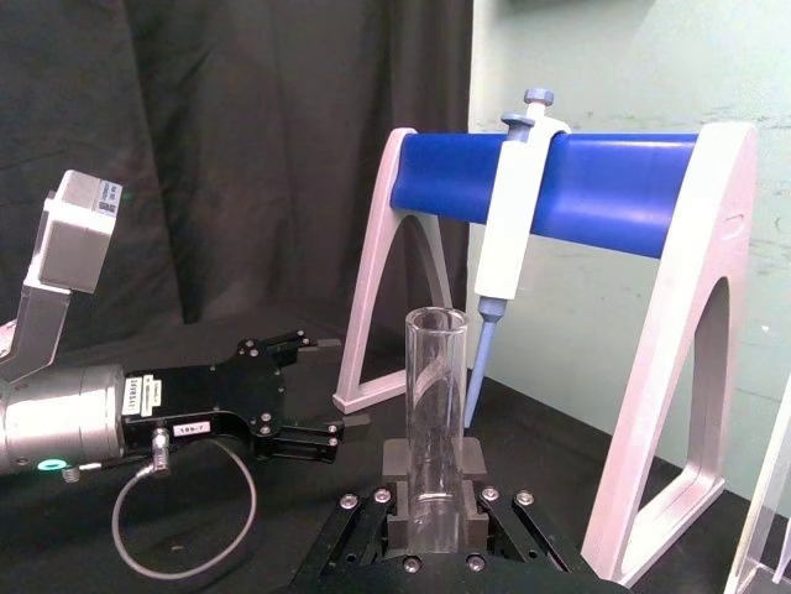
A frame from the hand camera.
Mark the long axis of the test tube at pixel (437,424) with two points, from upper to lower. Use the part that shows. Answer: (439,307) and (434,554)
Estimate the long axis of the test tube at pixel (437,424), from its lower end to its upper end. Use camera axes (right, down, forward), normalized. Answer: x=-0.01, y=-0.96, z=-0.26
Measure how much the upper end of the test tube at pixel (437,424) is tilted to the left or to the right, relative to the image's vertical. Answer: right by 1°
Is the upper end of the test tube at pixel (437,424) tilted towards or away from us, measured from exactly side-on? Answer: towards
